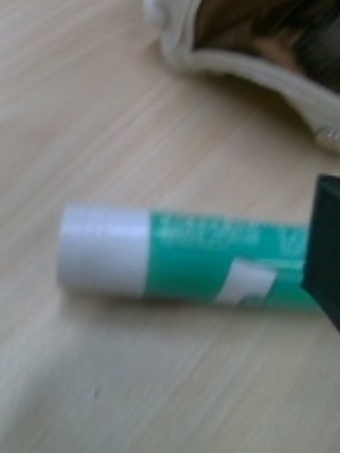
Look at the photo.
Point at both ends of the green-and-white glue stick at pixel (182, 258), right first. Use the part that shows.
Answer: (317, 269) and (58, 247)
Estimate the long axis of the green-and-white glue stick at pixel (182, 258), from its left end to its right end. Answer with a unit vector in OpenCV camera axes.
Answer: x=0.99, y=0.08, z=0.14
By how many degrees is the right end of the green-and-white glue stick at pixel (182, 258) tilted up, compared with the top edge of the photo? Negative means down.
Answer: -5
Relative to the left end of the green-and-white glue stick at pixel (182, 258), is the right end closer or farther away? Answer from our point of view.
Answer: farther away
